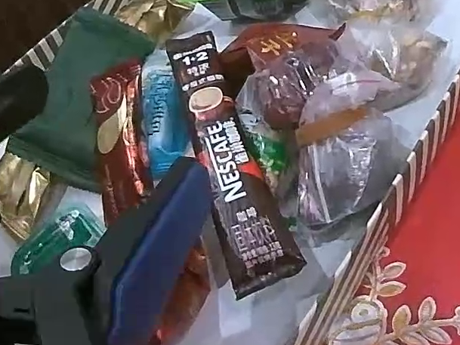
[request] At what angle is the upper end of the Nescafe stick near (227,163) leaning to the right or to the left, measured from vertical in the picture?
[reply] to the left by 18°
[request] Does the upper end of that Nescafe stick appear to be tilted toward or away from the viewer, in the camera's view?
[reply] away from the viewer
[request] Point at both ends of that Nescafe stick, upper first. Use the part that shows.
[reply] (190,34) and (274,288)
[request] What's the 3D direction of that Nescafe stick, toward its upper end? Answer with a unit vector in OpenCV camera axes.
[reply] (-0.24, -0.76, 0.60)
